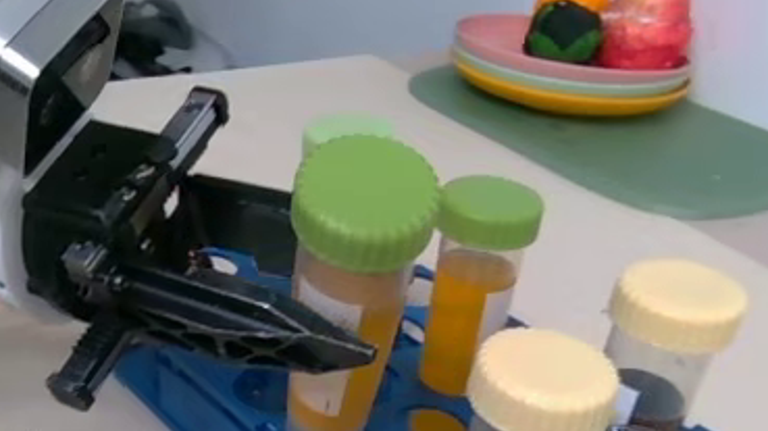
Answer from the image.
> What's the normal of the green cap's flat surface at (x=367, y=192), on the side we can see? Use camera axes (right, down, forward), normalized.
x=0.22, y=-0.73, z=-0.65
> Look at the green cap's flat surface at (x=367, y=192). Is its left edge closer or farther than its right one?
Closer
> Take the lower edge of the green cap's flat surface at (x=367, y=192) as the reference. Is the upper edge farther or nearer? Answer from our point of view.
Farther
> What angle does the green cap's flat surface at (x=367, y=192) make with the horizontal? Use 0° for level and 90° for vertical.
18 deg
